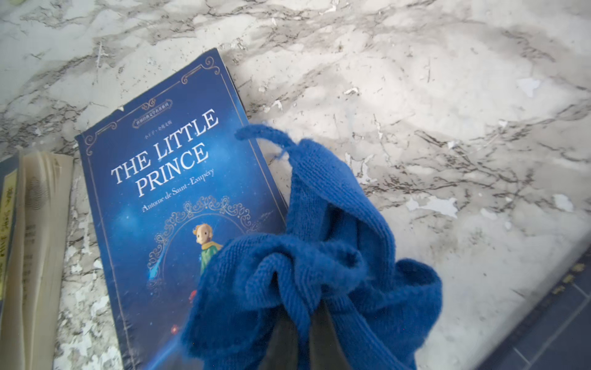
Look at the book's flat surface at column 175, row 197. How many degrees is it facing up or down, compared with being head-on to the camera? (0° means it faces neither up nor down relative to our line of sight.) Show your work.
Normal (right, down, forward): x=-0.16, y=-0.18, z=-0.97
Result: 10 degrees up
